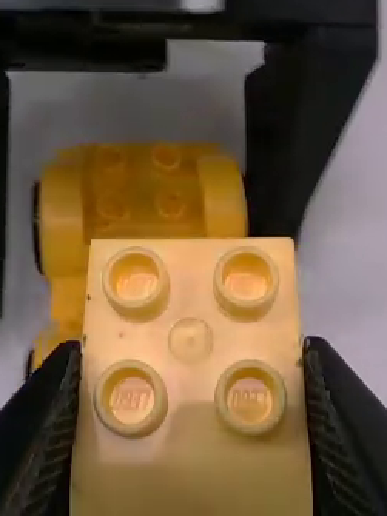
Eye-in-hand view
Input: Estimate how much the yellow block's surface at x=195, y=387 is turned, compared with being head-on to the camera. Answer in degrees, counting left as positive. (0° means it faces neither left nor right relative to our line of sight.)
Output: 2
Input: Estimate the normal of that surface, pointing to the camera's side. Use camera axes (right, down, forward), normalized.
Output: (-0.04, -0.28, -0.96)
